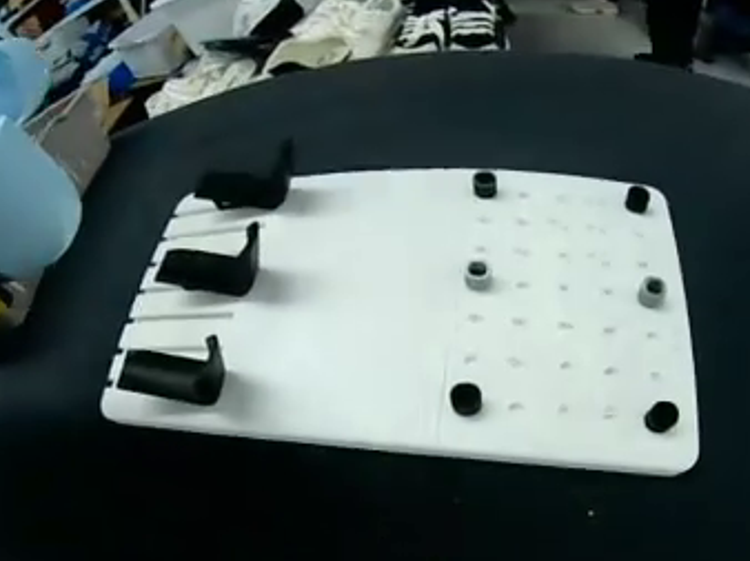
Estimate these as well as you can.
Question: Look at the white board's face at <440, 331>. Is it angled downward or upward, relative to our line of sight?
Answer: up

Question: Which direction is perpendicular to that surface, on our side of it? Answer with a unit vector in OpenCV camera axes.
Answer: x=-0.22, y=-0.56, z=-0.80

